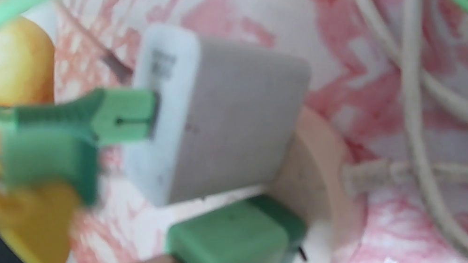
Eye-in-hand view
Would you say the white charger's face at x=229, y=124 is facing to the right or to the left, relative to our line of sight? to the right
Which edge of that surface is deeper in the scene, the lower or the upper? the lower edge
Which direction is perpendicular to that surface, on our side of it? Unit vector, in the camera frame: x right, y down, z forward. [0.63, 0.43, -0.65]
